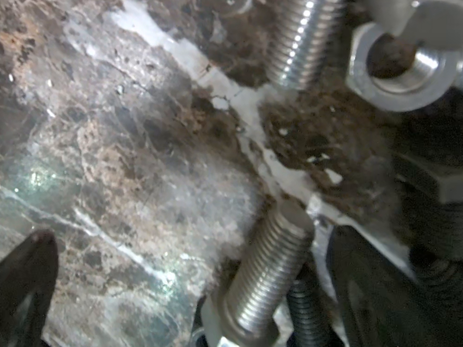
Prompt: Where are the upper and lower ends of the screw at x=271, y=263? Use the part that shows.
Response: x=302, y=206 and x=236, y=327

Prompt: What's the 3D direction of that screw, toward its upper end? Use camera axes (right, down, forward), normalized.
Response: [0.38, -0.76, -0.52]

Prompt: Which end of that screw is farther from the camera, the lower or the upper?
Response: Lower

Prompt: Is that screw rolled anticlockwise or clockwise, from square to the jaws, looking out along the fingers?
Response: Clockwise

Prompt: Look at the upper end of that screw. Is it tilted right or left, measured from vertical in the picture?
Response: Right

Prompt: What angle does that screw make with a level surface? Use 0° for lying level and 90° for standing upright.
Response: 2 deg

